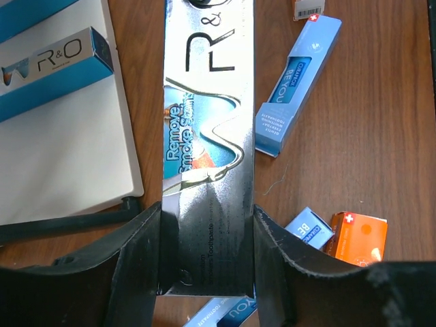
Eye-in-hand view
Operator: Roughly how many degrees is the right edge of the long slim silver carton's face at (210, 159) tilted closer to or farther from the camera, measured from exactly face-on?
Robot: closer by 7 deg
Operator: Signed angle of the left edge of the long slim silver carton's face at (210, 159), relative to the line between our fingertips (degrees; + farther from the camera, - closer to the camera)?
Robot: 5
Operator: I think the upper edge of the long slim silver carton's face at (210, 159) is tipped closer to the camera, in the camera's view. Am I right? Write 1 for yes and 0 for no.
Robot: 0
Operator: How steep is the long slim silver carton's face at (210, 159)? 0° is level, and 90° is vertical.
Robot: 11 deg
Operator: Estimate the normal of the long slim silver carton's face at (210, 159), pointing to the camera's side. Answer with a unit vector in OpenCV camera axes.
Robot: x=-0.09, y=-0.16, z=-0.98
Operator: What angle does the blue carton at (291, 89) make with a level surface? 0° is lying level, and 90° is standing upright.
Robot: 0 deg
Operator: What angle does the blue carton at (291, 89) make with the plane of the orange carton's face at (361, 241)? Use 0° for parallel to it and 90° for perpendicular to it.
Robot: 1 deg
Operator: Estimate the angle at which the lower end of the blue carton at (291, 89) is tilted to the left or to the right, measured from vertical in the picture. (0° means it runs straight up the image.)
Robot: left by 27 deg
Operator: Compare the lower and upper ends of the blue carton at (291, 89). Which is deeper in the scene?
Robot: upper
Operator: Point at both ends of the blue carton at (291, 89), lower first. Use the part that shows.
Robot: (260, 151) and (328, 15)
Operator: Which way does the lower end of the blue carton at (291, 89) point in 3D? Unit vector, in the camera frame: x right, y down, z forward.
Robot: x=-0.46, y=0.87, z=-0.17
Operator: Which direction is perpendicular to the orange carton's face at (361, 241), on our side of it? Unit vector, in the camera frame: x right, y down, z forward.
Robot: x=-0.23, y=-0.28, z=-0.93
